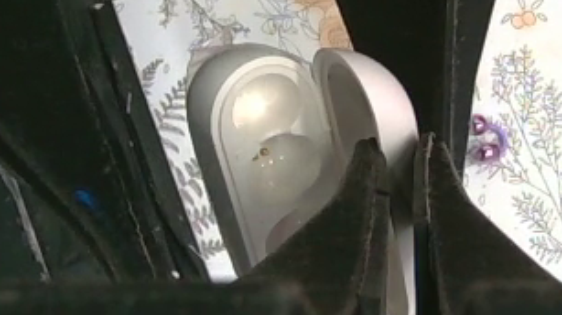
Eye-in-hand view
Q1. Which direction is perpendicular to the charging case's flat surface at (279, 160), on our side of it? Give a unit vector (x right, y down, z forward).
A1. [0.35, 0.25, -0.90]

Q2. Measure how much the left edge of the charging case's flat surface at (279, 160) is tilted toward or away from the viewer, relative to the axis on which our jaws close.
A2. Toward by 31 degrees.

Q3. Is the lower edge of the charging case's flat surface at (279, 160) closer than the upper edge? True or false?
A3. False.

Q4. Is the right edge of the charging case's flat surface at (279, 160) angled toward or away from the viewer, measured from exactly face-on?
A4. Away.

